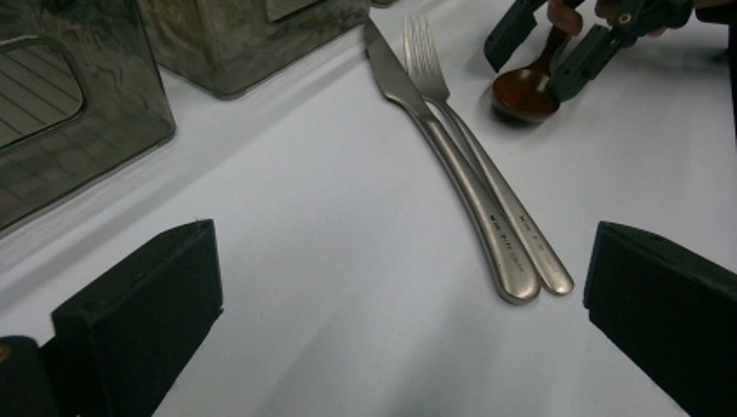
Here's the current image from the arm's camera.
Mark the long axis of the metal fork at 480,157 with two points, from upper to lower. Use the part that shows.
395,27 and 567,292
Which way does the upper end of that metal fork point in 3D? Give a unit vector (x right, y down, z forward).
x=-0.26, y=-0.76, z=0.60
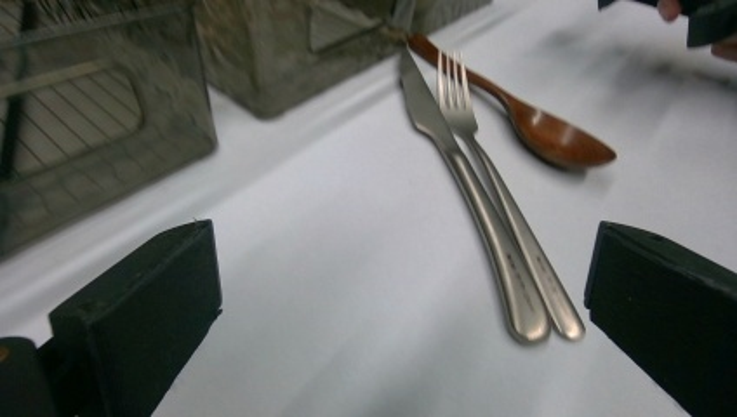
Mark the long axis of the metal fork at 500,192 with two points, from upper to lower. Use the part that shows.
429,58 and 576,339
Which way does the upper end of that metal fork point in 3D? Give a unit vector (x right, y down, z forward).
x=-0.16, y=-0.75, z=0.64
